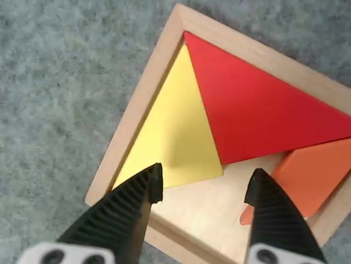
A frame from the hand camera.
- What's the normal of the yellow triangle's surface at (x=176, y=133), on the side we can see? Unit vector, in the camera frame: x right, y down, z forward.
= (-0.27, 0.15, -0.95)
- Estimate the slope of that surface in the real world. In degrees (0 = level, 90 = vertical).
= 1°
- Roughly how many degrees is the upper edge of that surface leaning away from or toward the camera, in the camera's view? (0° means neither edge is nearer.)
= Toward by 10°
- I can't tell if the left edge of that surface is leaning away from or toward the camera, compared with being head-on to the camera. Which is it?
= Away
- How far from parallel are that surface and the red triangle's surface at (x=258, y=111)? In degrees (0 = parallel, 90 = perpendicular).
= 0°
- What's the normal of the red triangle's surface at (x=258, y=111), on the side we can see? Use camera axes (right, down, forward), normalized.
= (-0.27, 0.16, -0.95)
